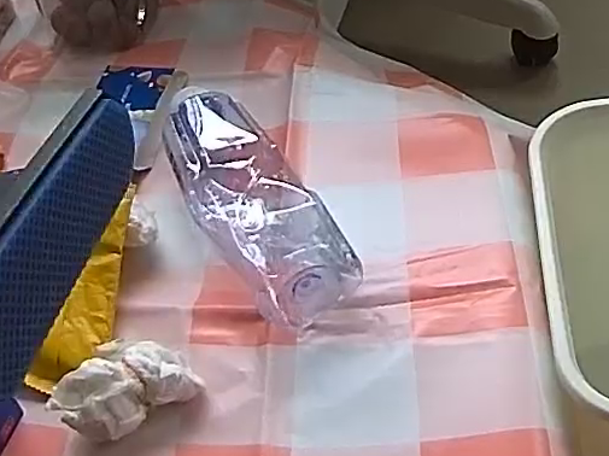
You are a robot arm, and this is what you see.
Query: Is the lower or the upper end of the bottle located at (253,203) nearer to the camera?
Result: lower
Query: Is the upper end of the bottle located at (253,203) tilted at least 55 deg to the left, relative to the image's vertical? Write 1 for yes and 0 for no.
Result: 0
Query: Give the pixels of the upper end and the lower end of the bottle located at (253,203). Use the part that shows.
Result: (179,95) and (333,307)
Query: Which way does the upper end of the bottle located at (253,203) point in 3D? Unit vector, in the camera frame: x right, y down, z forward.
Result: (-0.47, -0.62, 0.63)
